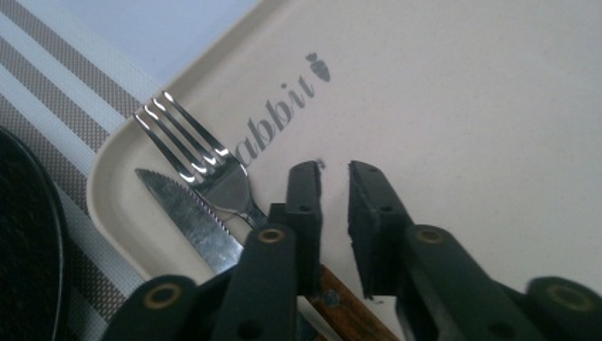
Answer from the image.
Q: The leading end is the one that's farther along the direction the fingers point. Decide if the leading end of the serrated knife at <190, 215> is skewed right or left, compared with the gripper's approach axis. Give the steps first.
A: Ends: upper <143, 163>; lower <234, 265>
Axis, lower to upper (right, down, forward): [-0.72, -0.65, 0.26]
Fingers: [0.00, -0.32, 0.95]
Result: Left
